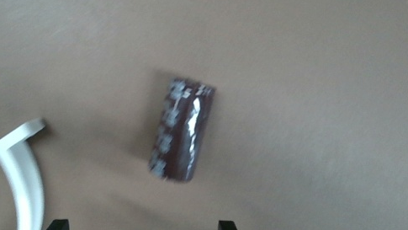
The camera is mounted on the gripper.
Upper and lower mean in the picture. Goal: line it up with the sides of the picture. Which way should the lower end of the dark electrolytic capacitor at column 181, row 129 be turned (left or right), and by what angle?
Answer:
Turn it 12 degrees right
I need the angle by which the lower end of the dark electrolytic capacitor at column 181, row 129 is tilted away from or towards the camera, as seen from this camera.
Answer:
7 degrees away from the camera
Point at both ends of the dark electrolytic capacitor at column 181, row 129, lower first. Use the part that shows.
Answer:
column 171, row 180 and column 192, row 79
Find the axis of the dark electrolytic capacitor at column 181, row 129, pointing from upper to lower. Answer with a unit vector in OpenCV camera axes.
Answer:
x=-0.21, y=0.98, z=0.06
